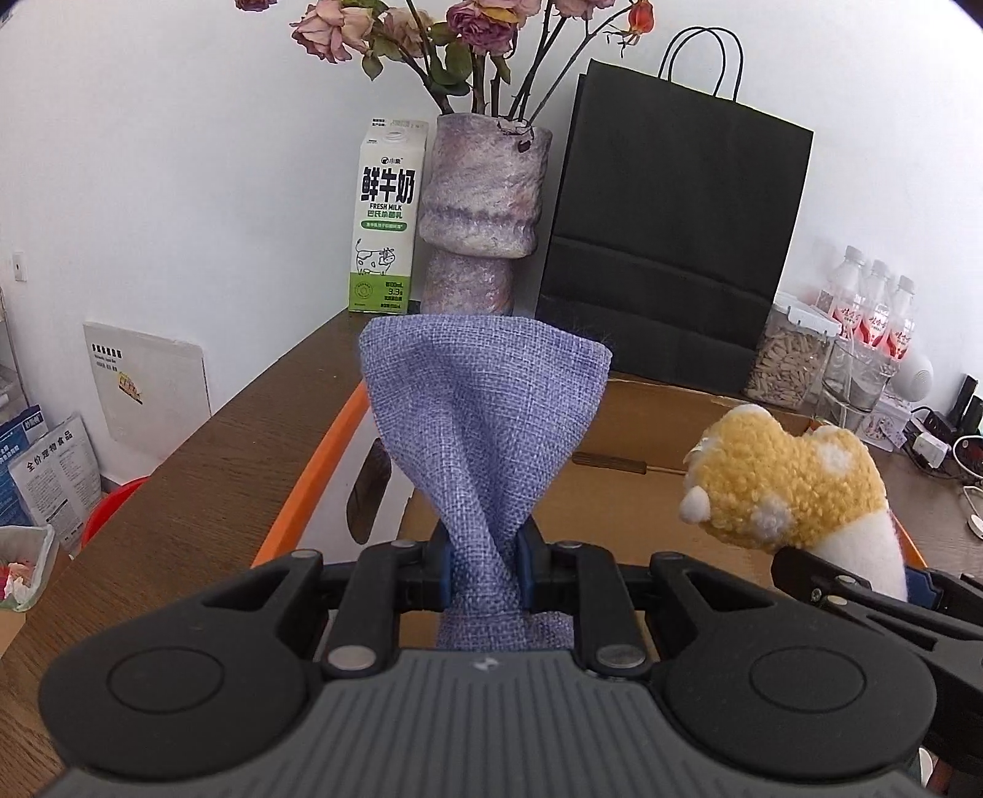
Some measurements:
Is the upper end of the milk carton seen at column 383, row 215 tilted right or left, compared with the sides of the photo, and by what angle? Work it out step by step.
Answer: Ends: upper column 391, row 118; lower column 379, row 312
Result: Right by 4 deg
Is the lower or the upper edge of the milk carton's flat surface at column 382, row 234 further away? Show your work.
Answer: Normal (right, down, forward): x=0.10, y=0.49, z=-0.87
Result: Lower
